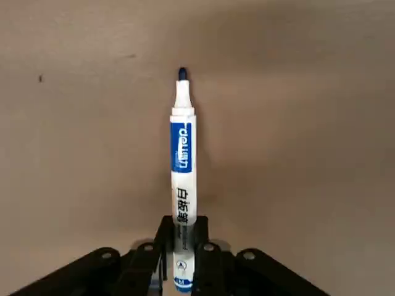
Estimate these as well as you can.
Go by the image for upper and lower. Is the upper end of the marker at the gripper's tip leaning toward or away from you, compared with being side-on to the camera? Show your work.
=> Ends: upper (183, 68); lower (184, 292)
Axis, lower to upper (right, down, forward): x=0.00, y=-0.99, z=-0.13
Result: Toward me
